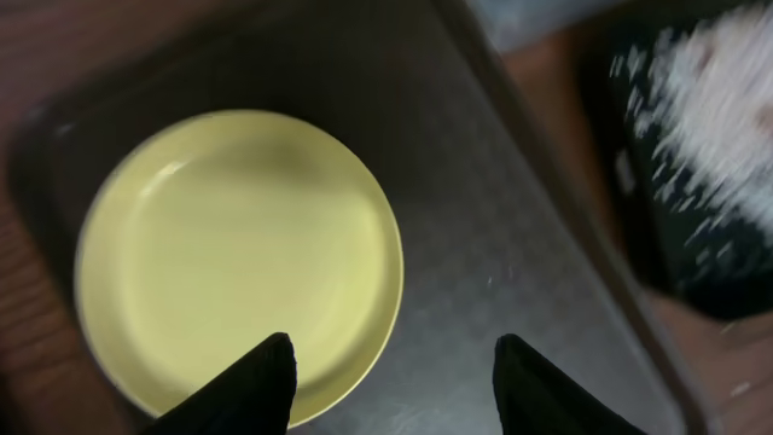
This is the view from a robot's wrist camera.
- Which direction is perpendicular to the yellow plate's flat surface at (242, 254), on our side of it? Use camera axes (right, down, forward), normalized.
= [0.02, -0.06, -1.00]
